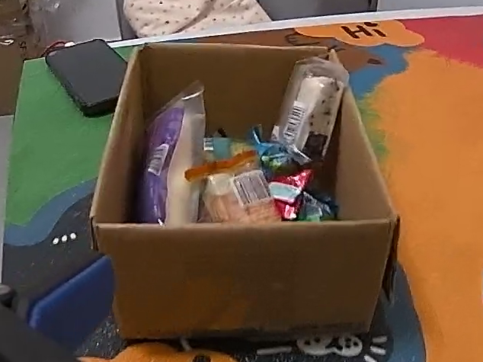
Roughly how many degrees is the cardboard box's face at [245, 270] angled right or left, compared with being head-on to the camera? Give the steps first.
Normal (right, down, forward): x=0.03, y=0.62, z=-0.78
Result: right by 3 degrees
